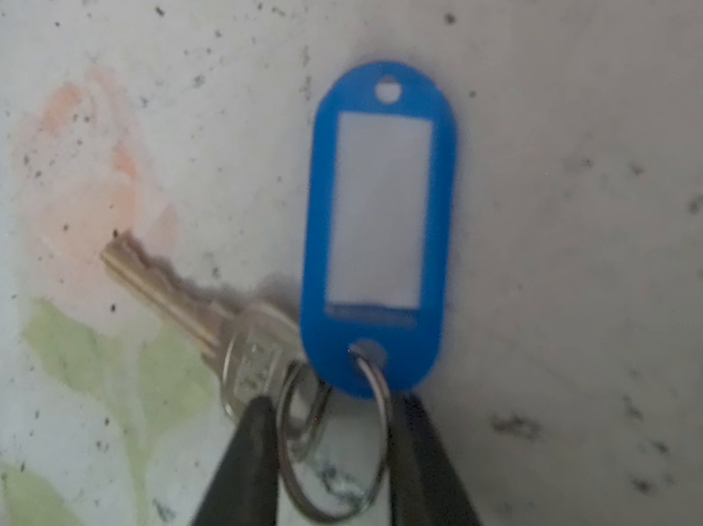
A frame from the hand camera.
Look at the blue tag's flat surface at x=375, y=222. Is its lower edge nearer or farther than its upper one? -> Farther
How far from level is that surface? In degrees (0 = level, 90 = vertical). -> 7°
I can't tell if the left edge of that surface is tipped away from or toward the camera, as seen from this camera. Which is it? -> Away from the camera
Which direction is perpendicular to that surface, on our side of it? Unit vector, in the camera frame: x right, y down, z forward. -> x=-0.28, y=0.29, z=-0.91
